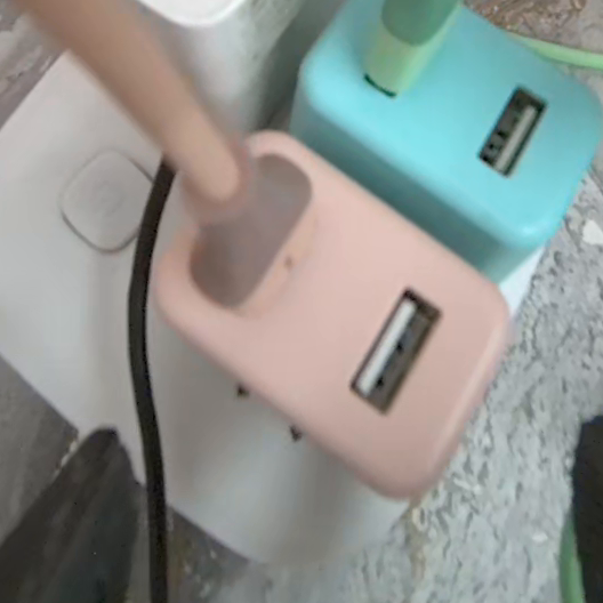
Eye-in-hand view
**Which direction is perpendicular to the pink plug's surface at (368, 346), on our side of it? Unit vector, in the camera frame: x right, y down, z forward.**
(0.03, -0.12, -0.99)

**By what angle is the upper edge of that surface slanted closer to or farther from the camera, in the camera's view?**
Farther from the camera by 4 degrees

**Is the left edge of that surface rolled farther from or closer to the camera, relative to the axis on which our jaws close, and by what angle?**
Closer to the camera by 5 degrees

